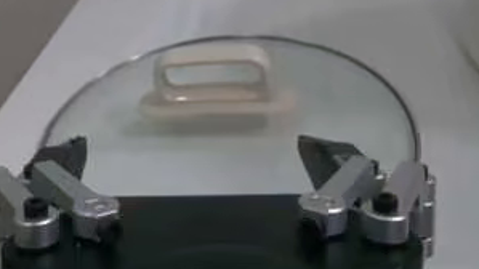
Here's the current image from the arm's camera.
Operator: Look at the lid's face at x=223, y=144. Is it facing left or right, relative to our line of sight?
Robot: left
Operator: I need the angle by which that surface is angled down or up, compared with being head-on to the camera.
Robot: 50 degrees up
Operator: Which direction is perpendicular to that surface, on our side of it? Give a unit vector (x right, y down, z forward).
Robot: (-0.09, -0.78, -0.62)
